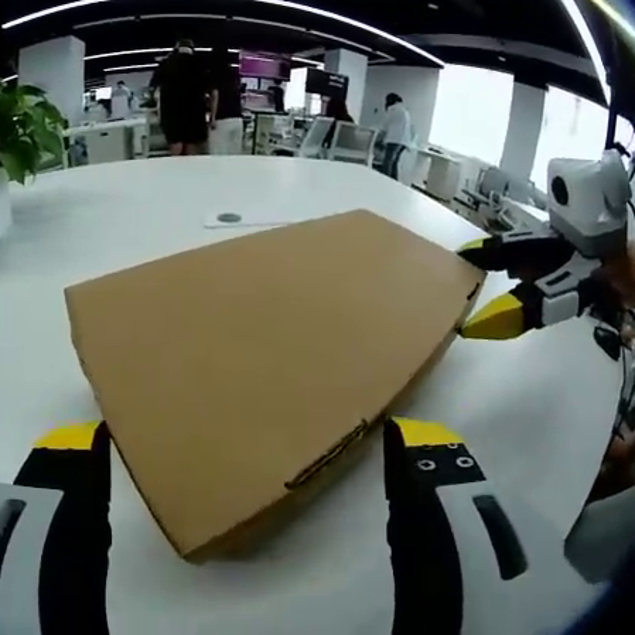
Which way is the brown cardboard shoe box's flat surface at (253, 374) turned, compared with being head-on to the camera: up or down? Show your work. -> Normal (right, down, forward): [0.21, -0.75, -0.63]
Result: Up.
